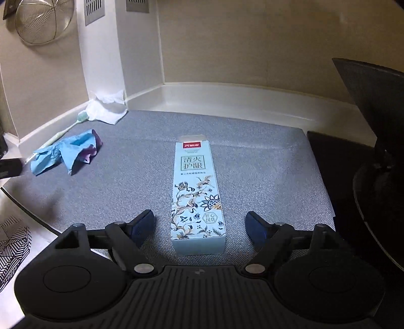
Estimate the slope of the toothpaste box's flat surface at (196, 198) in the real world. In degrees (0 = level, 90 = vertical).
1 deg
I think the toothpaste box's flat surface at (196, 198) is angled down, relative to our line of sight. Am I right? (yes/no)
no
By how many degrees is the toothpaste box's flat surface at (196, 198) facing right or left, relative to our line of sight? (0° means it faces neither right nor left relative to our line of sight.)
left by 6 deg
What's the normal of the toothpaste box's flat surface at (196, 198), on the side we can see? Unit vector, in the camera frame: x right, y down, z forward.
[-0.05, -0.81, -0.59]
